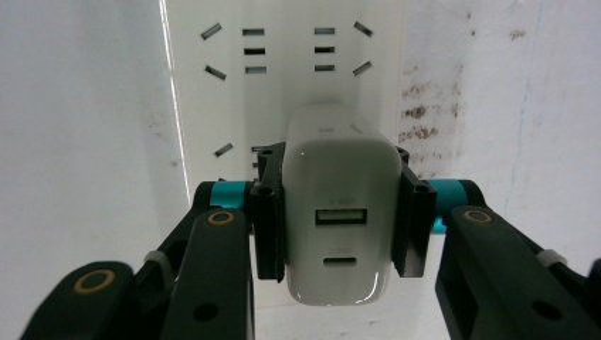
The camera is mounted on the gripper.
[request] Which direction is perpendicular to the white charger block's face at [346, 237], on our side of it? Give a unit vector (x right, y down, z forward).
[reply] x=0.06, y=0.31, z=-0.95
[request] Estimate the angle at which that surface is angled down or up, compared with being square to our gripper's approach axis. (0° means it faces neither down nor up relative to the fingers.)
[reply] 0 deg
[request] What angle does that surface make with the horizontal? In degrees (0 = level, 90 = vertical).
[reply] 4 deg
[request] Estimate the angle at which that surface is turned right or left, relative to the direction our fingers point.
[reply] Right by 3 deg
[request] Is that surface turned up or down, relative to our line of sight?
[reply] Down
